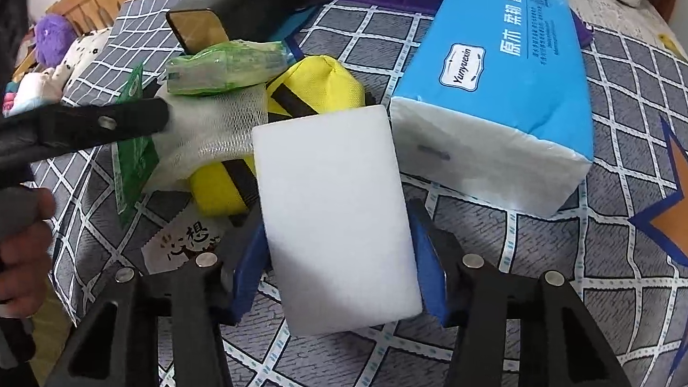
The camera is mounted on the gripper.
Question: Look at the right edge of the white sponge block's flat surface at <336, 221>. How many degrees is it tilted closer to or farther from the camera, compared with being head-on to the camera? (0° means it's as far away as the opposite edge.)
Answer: closer to the camera by 5 deg

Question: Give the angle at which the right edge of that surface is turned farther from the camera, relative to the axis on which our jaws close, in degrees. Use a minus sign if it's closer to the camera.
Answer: -4

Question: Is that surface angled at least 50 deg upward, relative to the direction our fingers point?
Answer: no

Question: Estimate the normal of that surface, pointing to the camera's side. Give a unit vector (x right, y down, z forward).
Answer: [-0.06, -0.10, -0.99]

